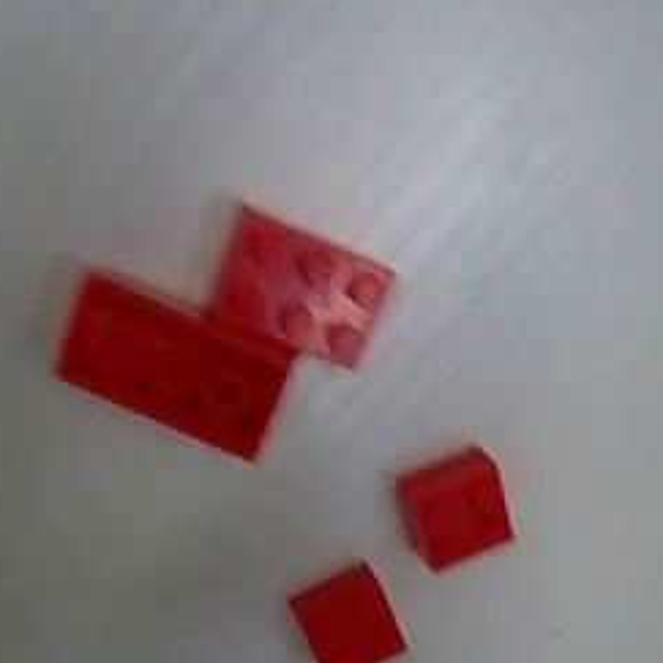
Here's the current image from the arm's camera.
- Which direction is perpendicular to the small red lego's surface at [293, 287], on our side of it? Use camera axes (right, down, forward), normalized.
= x=0.27, y=0.13, z=-0.95
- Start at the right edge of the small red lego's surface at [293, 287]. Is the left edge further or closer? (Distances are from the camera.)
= closer
